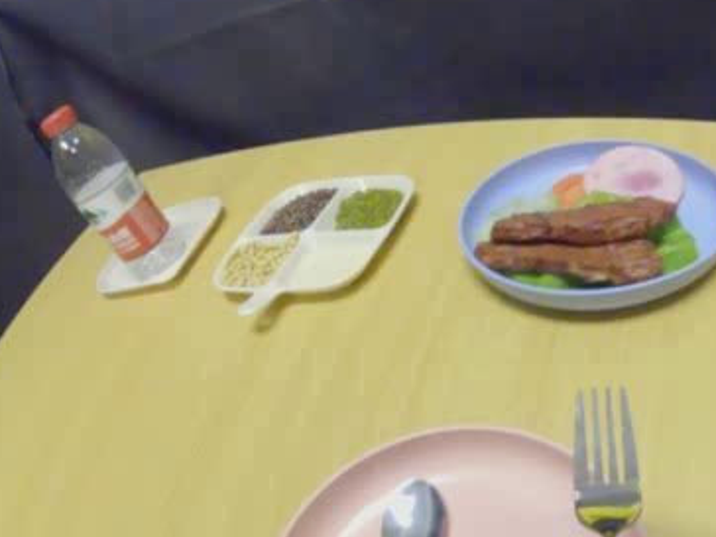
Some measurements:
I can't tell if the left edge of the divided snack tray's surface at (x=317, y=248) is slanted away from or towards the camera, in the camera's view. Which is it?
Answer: away
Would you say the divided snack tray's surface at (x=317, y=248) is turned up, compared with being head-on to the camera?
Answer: yes
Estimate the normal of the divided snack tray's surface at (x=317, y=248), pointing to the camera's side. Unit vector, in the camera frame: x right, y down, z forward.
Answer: [-0.33, -0.72, -0.61]
